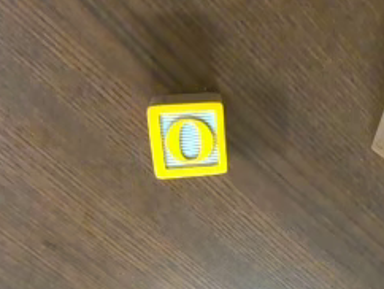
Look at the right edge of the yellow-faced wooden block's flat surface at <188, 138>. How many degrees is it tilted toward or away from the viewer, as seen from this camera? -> toward by 1°
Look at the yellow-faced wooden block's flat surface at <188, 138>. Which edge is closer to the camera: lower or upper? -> upper
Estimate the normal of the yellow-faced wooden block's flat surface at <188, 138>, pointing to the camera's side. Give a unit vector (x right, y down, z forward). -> [-0.01, 0.23, -0.97]
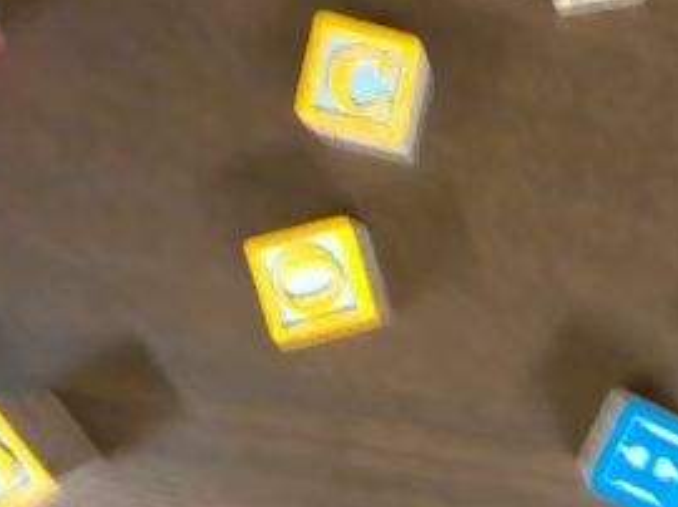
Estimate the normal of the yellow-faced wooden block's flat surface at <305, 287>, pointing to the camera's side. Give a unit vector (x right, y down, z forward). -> [-0.19, -0.05, -0.98]
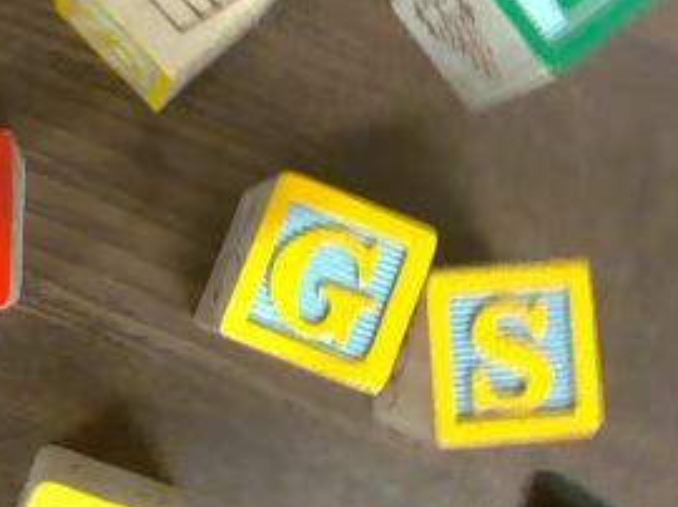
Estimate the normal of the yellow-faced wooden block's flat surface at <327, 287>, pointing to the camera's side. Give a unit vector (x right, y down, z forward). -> [0.29, -0.05, -0.96]
